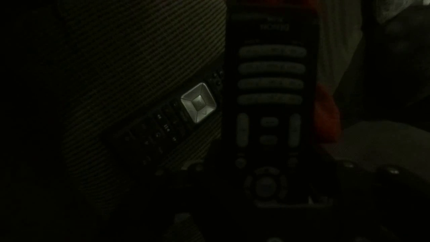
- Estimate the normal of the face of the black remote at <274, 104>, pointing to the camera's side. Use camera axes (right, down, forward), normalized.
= [0.05, 0.14, -0.99]
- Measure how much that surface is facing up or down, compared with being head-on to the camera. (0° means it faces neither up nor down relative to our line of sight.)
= down by 5 degrees
